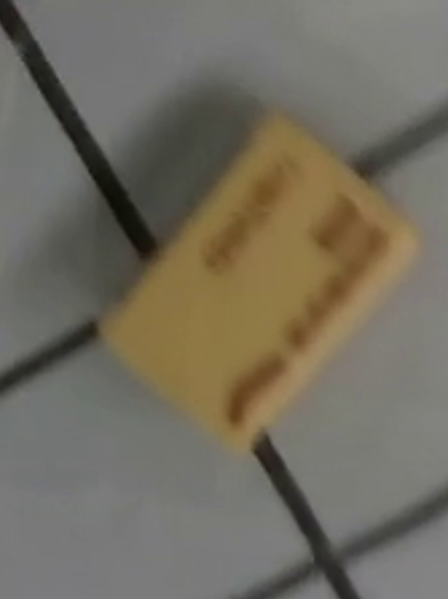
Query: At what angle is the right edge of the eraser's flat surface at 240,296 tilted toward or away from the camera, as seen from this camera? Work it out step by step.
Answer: Normal (right, down, forward): (0.10, 0.11, -0.99)
Result: Away by 6 degrees.
